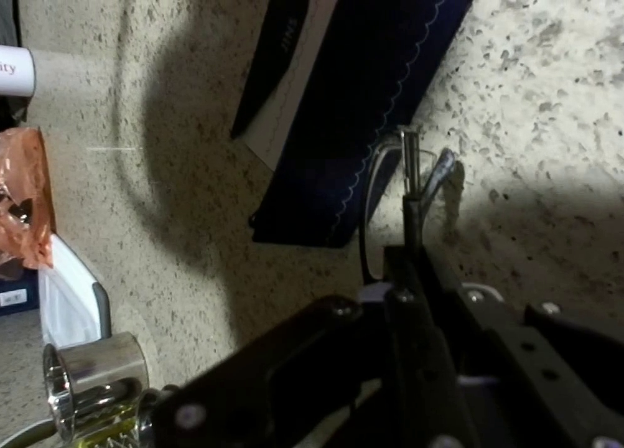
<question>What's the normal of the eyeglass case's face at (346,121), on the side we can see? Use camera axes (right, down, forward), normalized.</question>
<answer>x=0.31, y=0.60, z=-0.74</answer>
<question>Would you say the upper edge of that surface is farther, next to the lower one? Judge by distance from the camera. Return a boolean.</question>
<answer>False</answer>
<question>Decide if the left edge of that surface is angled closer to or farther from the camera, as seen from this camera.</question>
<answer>Closer.</answer>
